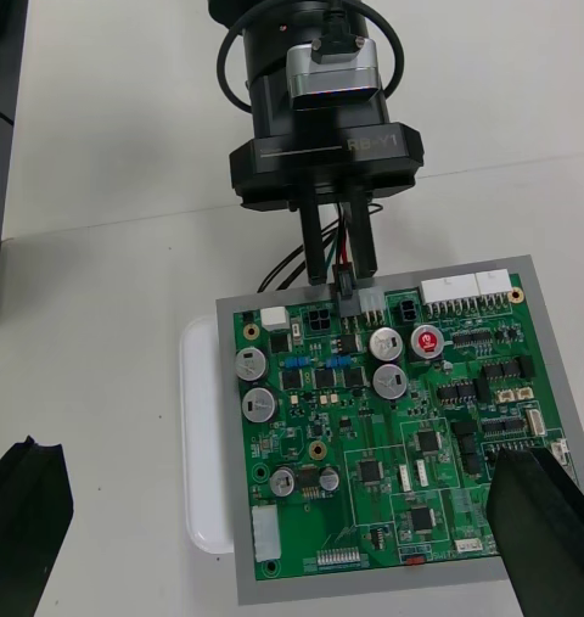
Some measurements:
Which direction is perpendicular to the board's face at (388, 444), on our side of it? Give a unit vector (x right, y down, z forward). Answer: x=-0.11, y=-0.19, z=-0.98
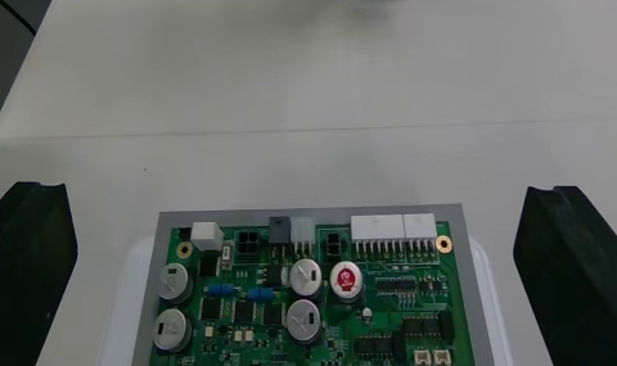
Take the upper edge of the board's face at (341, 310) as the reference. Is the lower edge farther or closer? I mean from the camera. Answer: Closer.
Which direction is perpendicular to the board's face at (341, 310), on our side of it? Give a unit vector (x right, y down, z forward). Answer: x=-0.09, y=-0.34, z=-0.94
